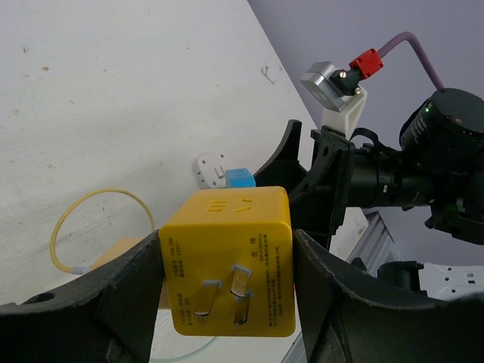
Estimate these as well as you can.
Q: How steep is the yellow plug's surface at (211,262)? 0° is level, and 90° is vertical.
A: 58°
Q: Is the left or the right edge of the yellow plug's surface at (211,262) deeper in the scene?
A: left
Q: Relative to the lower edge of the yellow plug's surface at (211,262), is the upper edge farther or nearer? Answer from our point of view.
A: nearer
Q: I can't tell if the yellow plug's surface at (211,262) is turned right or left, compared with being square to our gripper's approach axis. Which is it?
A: left
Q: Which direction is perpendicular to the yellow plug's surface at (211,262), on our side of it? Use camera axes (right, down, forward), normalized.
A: (-0.12, 0.18, -0.98)
